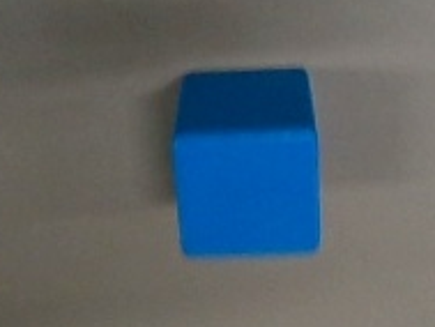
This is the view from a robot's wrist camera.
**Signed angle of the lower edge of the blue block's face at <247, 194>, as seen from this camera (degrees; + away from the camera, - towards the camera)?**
31

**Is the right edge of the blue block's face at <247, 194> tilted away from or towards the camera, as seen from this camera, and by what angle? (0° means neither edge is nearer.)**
6 deg towards the camera.

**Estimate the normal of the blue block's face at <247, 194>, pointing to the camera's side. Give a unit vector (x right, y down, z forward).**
(-0.12, 0.49, -0.87)

